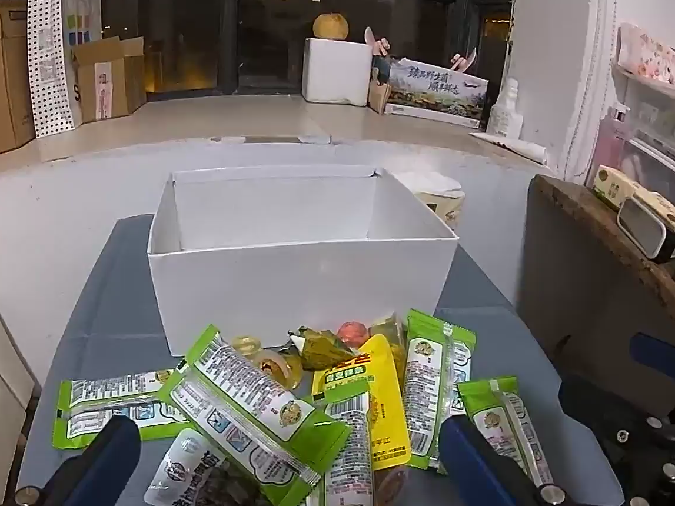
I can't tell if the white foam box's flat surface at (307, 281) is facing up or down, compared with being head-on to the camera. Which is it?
down

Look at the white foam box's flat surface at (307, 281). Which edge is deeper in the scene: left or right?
the right edge

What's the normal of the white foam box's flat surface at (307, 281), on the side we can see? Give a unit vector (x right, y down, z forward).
(0.29, 0.53, -0.80)

